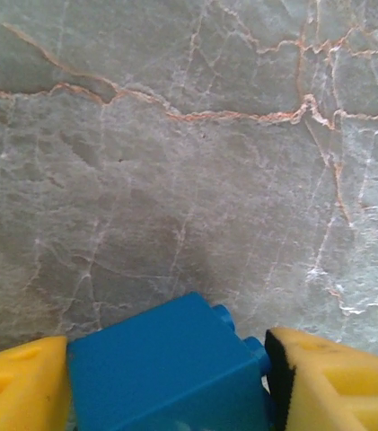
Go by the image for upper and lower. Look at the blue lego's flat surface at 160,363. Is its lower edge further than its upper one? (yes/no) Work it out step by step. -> Normal (right, down, forward): [-0.13, -0.91, -0.40]
Result: no
